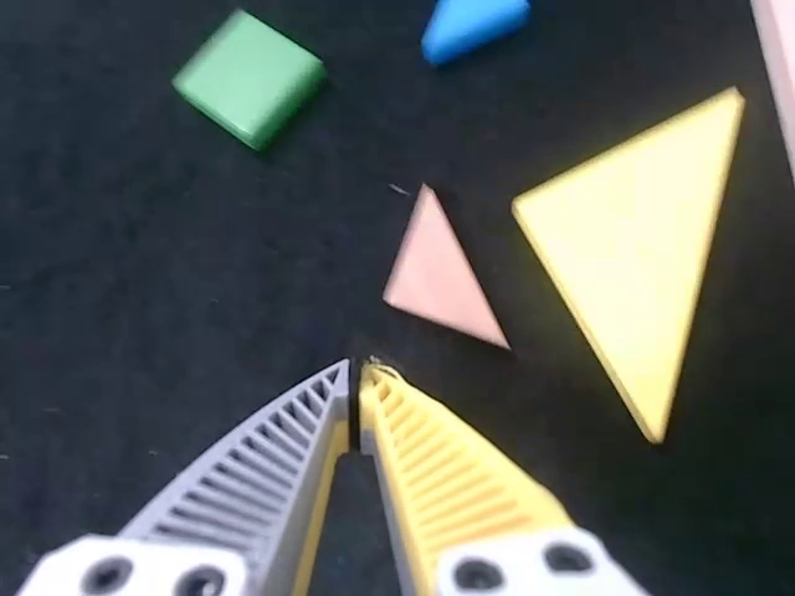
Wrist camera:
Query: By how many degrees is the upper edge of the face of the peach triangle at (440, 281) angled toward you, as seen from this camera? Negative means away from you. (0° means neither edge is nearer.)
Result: -16
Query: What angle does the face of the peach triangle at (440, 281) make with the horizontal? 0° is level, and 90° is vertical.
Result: 1 degree.
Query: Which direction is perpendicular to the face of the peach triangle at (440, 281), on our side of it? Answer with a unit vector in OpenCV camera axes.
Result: x=-0.14, y=-0.24, z=-0.96
